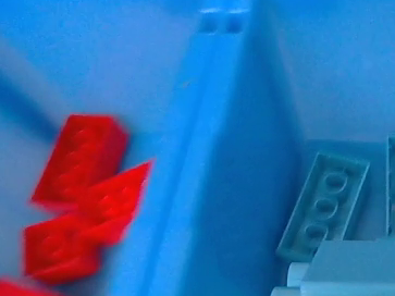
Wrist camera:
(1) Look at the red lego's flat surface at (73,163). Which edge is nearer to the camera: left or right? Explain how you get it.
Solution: Normal (right, down, forward): [-0.35, -0.55, -0.76]
Result: right
